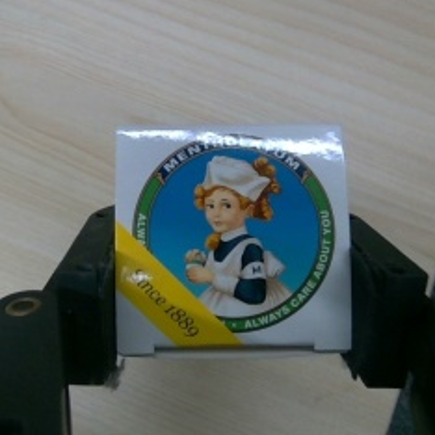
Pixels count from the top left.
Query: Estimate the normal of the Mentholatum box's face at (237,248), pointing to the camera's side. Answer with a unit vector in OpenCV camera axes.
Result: (0.07, -0.11, -0.99)
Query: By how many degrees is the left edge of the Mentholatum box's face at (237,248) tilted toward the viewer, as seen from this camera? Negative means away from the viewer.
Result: 7
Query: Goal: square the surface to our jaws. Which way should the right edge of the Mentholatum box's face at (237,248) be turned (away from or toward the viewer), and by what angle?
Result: Turn it 1° away from the viewer
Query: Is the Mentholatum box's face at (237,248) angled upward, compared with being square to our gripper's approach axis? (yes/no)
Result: Yes
